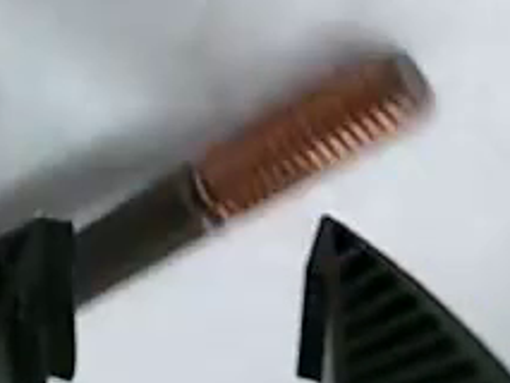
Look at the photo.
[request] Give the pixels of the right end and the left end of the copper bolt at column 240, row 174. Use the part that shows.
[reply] column 420, row 70 and column 65, row 276
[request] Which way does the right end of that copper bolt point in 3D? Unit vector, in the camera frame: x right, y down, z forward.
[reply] (0.77, -0.44, -0.47)
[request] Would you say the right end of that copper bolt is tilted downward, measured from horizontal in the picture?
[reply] no
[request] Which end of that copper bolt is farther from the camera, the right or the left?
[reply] left
